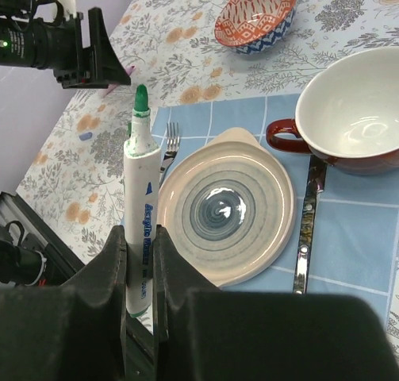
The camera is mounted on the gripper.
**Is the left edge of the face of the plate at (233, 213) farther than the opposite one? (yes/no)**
yes

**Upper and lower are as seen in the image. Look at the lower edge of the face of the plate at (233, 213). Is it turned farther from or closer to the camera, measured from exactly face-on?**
closer to the camera

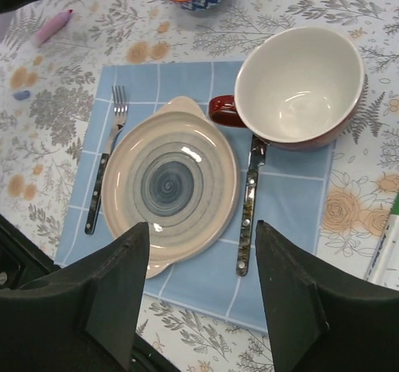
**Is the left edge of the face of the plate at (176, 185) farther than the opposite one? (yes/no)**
yes

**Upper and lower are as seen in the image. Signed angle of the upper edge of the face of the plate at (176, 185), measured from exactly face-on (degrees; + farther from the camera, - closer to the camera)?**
14

